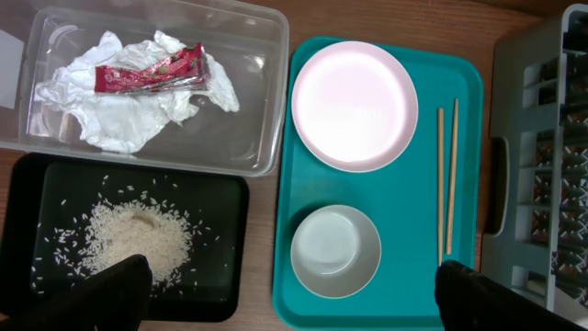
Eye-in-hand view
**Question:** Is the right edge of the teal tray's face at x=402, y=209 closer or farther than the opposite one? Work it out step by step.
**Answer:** Normal (right, down, forward): (0.16, -0.03, -0.99)
Result: Farther

